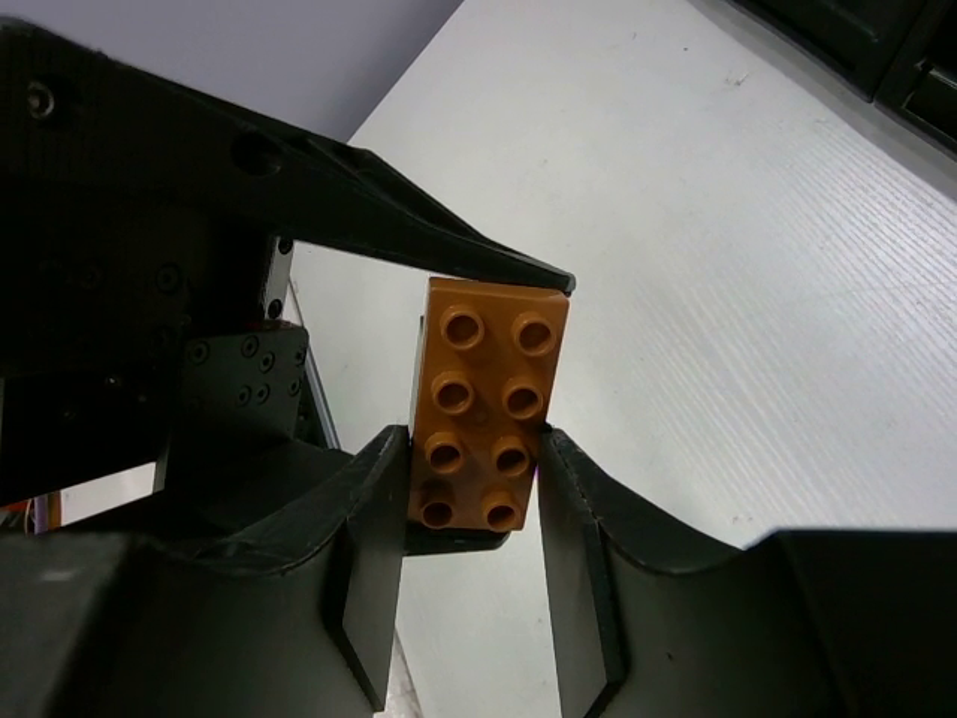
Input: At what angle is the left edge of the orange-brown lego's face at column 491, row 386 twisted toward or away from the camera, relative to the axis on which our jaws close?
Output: 5° toward
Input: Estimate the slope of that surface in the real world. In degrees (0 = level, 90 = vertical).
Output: 53°
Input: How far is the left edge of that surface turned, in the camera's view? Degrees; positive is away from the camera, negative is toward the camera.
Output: -6
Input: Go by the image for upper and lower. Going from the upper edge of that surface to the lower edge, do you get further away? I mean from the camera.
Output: yes
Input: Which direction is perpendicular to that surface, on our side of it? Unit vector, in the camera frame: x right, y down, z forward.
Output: (0.08, 0.33, -0.94)
